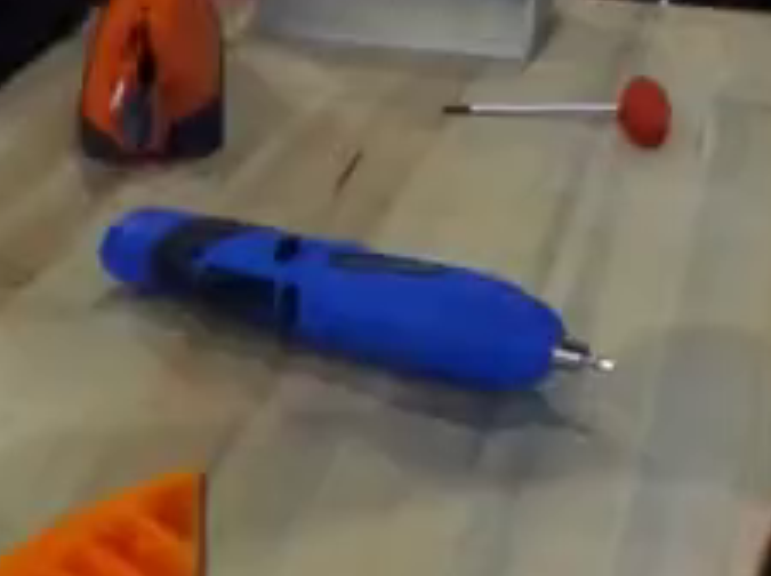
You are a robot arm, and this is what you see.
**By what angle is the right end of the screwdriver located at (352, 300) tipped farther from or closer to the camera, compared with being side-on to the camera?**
Closer by 23 deg.

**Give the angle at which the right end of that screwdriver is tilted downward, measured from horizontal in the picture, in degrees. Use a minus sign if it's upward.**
15

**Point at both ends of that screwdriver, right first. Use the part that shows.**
(611, 369) and (104, 233)

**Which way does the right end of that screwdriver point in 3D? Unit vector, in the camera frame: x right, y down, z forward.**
[0.90, 0.25, -0.35]

